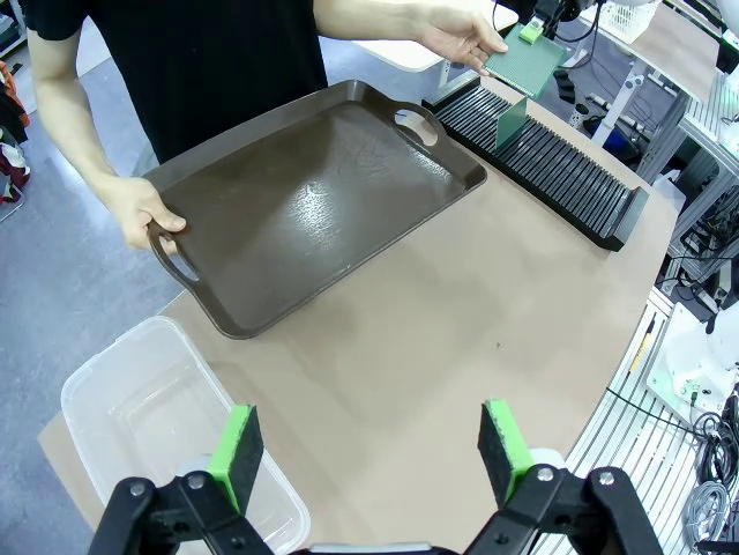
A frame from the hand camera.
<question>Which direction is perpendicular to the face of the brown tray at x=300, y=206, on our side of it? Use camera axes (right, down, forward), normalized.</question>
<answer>x=0.09, y=-0.51, z=-0.85</answer>
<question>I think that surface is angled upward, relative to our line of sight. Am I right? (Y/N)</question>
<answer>Y</answer>
